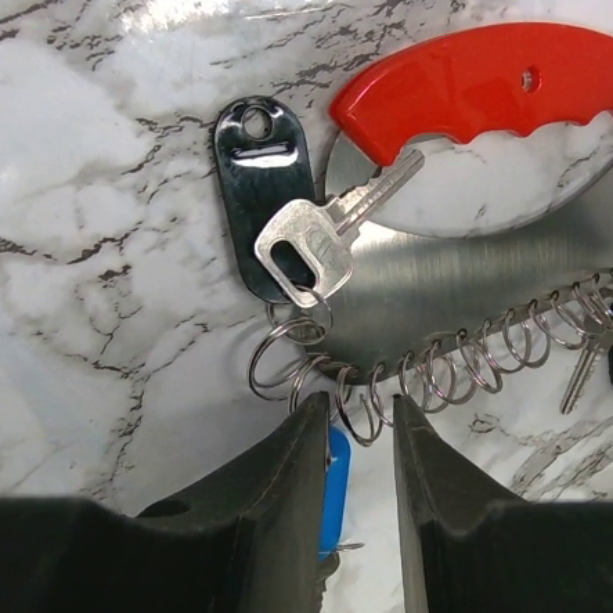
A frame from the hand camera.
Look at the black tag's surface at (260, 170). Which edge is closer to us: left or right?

The left edge

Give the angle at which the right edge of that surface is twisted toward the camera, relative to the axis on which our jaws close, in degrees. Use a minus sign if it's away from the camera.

-27

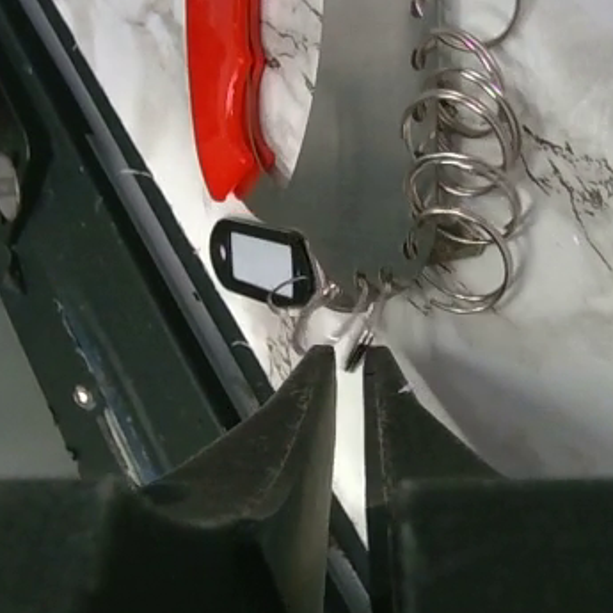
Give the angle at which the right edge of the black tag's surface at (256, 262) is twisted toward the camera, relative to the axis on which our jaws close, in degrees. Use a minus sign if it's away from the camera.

42

